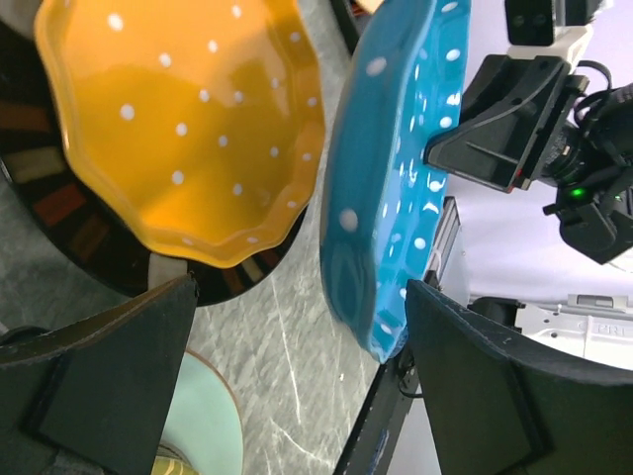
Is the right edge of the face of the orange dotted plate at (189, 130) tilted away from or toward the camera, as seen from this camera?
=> away
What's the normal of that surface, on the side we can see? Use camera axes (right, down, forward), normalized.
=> x=0.82, y=0.07, z=-0.57
